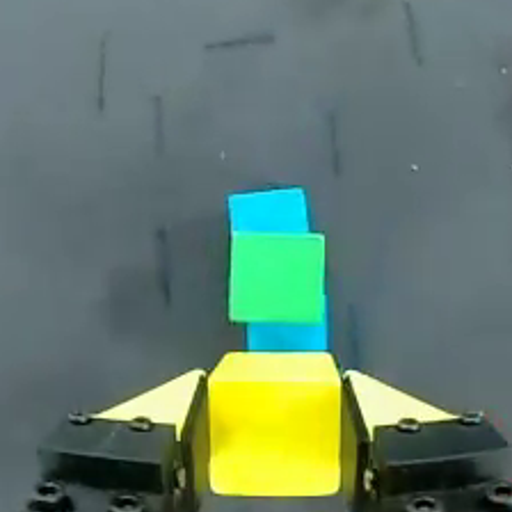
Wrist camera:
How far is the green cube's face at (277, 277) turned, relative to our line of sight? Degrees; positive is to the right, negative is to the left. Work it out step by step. Normal (right, down, forward): (-0.11, -0.05, -0.99)
Result: -4
